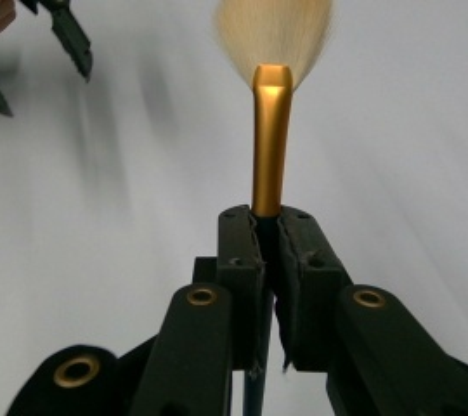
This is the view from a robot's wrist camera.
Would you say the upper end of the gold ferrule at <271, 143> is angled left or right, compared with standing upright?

Right

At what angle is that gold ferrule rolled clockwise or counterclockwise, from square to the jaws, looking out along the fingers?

1 degree clockwise

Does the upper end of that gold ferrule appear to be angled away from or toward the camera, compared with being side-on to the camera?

Toward

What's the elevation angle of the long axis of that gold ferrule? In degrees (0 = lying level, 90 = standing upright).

55 degrees

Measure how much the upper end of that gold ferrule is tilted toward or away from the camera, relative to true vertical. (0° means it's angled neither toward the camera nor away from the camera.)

34 degrees away

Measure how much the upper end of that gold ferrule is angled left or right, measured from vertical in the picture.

4 degrees right

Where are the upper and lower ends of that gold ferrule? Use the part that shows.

<276, 65> and <266, 216>

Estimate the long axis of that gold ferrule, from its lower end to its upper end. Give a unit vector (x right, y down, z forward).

[0.03, -0.90, -0.43]

